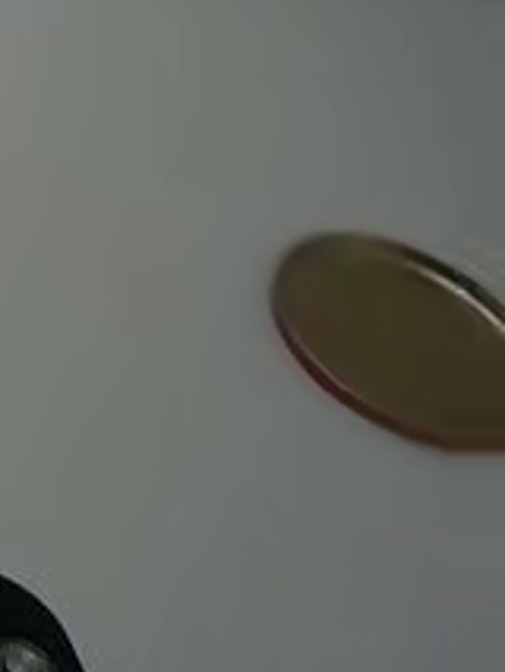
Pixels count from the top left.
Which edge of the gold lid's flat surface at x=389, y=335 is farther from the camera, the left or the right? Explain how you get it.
Normal (right, down, forward): (0.40, -0.58, -0.71)
Result: The right edge.
